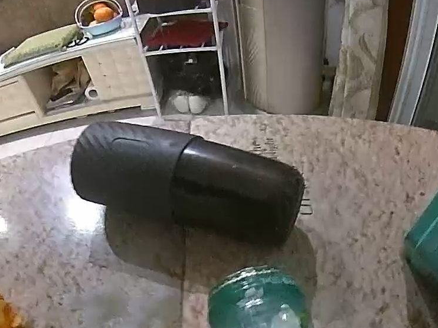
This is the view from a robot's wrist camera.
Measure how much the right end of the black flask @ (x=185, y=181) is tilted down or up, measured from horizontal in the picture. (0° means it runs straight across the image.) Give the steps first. Ends: right (x=297, y=218); left (x=71, y=155)
Result: Down by 16 degrees
